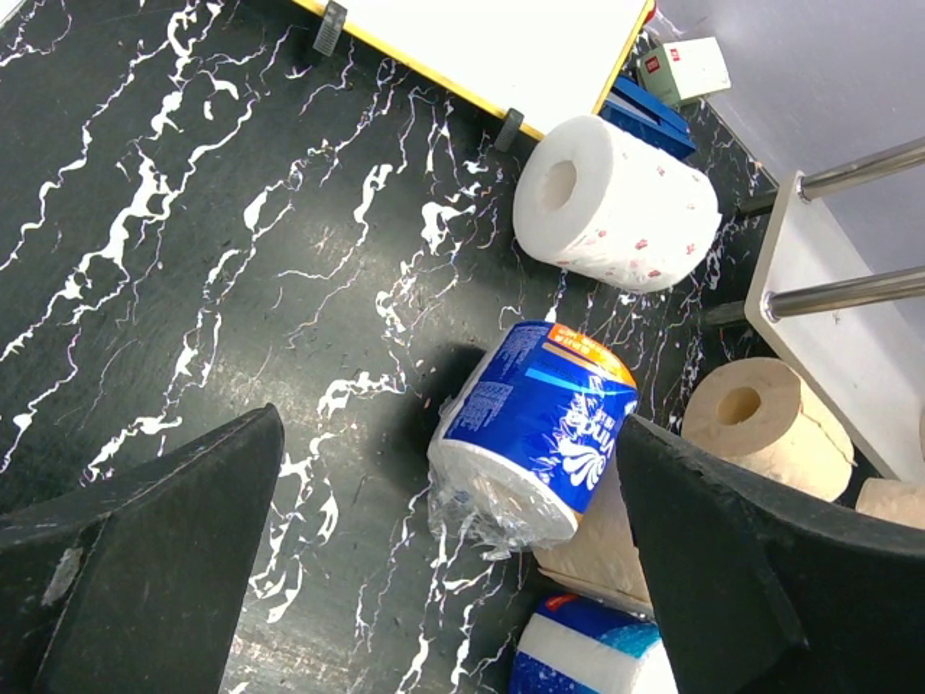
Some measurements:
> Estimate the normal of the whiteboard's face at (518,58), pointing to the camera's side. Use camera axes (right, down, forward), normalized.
[0.42, 0.38, -0.82]
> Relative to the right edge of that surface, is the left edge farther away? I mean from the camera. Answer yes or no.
No.
